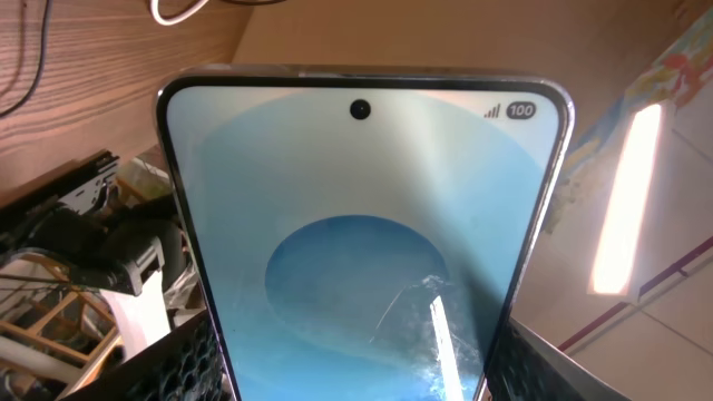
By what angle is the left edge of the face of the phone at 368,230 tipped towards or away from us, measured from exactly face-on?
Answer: 0°
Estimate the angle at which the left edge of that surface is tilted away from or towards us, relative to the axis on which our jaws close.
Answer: Away from us by 1°
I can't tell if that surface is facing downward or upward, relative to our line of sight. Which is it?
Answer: Downward
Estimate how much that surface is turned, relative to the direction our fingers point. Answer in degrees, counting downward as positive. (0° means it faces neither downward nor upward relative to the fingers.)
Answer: 2
